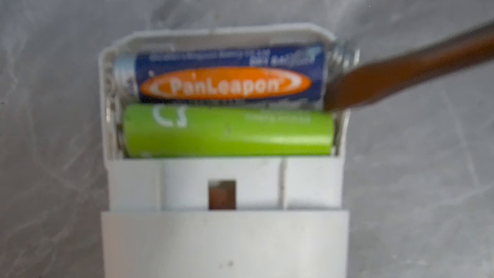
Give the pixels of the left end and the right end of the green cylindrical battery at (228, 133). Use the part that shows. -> (123, 131) and (334, 134)
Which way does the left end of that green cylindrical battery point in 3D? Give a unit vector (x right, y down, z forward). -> [-1.00, -0.02, -0.02]
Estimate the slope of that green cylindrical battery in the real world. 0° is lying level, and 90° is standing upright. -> 12°
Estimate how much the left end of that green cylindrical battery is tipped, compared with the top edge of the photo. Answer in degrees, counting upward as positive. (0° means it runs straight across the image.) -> 1
